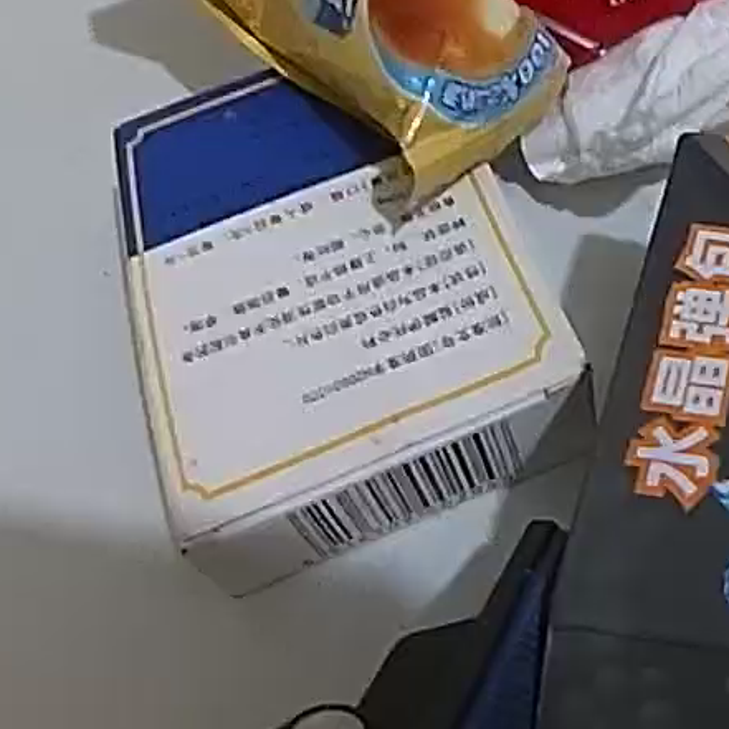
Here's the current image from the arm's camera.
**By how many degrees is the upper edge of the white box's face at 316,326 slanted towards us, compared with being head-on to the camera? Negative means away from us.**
-34

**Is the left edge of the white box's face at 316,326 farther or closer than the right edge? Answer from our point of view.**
Farther

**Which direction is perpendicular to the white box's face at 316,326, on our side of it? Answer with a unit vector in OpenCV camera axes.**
[-0.25, -0.51, -0.82]

